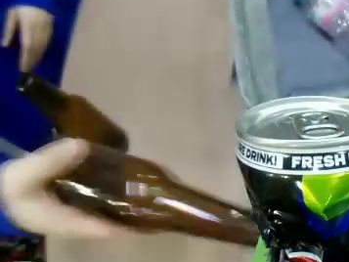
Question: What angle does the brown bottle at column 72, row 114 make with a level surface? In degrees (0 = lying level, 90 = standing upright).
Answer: 85°.

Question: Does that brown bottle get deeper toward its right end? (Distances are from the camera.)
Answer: Yes.

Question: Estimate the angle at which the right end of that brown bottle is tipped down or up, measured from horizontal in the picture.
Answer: 30° down.

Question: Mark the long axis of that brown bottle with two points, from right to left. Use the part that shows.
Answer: column 129, row 146 and column 17, row 81

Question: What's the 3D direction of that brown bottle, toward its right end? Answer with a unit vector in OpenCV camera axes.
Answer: [0.49, 0.34, 0.80]

